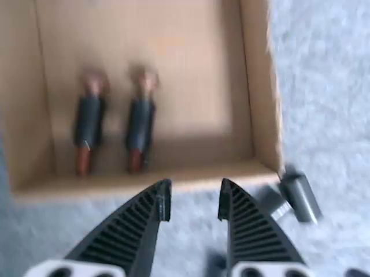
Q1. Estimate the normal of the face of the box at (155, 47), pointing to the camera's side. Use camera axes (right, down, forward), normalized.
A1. (-0.02, 0.03, -1.00)

